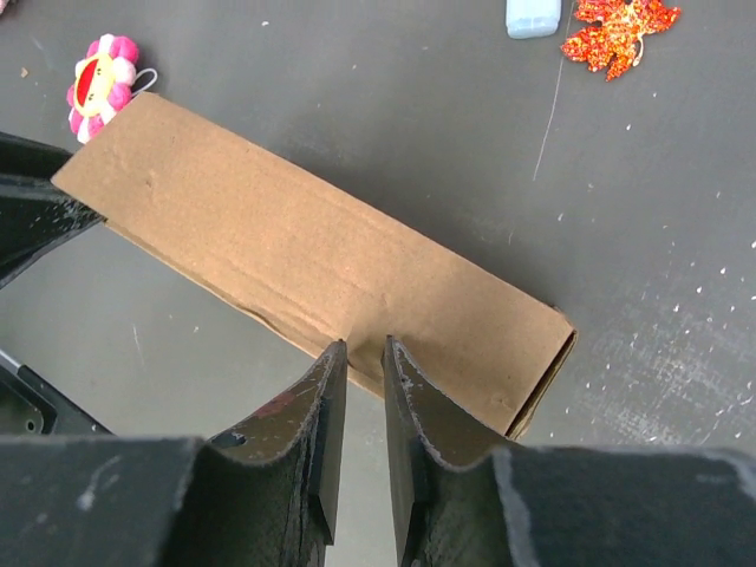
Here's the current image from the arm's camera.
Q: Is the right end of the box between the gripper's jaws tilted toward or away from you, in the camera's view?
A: Toward
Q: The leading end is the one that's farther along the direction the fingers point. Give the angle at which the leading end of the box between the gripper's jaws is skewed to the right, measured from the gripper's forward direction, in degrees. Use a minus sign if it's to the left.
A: -62
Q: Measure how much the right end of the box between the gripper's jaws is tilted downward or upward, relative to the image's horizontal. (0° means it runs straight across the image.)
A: Down by 27 deg
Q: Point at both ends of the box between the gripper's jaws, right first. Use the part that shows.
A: x=554, y=381 and x=73, y=140
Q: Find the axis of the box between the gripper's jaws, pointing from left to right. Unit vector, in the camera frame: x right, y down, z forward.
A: x=0.88, y=0.43, z=-0.20
